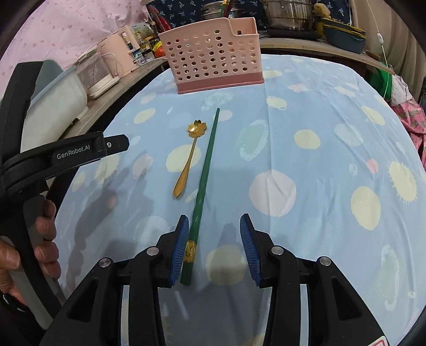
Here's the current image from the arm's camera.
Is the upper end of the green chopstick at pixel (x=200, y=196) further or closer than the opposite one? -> further
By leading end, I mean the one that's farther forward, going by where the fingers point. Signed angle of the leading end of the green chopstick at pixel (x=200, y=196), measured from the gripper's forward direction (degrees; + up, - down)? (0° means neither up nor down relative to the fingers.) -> 41
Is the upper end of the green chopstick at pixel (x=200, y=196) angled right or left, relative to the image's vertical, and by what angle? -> right by 11 degrees
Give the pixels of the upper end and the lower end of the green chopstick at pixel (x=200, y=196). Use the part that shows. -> (x=218, y=108) and (x=184, y=285)
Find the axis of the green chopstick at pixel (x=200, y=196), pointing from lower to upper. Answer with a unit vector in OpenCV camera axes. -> [0.13, -0.80, 0.59]
